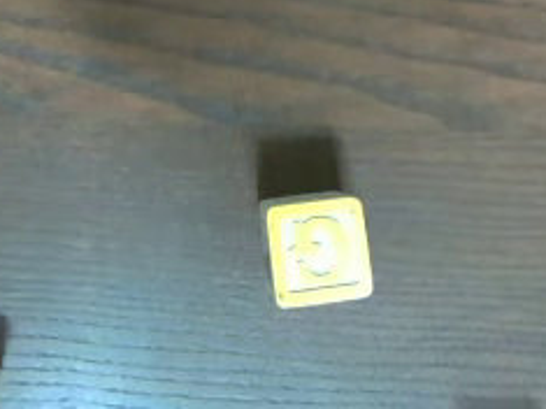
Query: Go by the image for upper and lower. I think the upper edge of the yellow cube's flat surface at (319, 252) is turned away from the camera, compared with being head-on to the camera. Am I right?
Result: no
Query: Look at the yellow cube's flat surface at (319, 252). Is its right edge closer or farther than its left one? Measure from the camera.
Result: farther
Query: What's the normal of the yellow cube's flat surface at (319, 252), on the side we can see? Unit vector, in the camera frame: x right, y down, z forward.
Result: (0.10, 0.09, -0.99)
